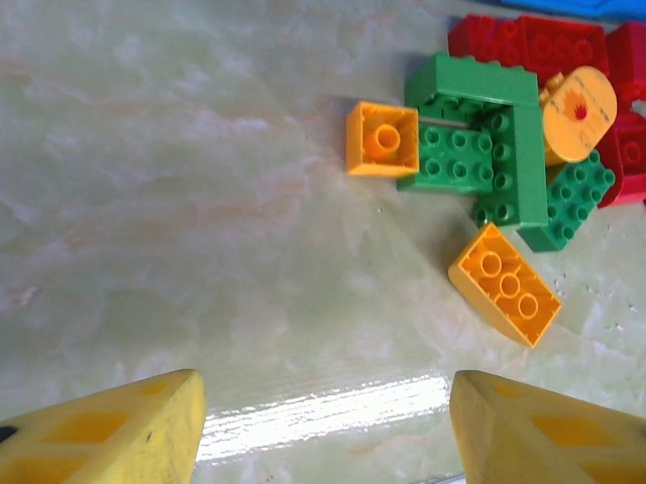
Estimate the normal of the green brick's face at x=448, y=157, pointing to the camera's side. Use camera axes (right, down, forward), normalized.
x=0.28, y=-0.04, z=-0.96

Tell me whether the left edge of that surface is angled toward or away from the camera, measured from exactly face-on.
Toward the camera

